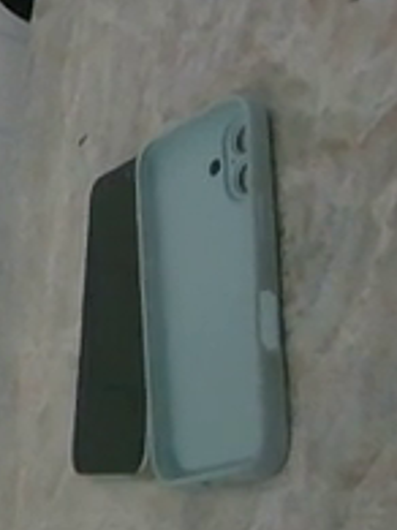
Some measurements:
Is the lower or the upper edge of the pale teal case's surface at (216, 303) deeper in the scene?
Upper.
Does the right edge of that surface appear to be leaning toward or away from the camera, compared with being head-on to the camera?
Toward.
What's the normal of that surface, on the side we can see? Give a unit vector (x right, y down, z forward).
(-0.83, -0.20, -0.52)
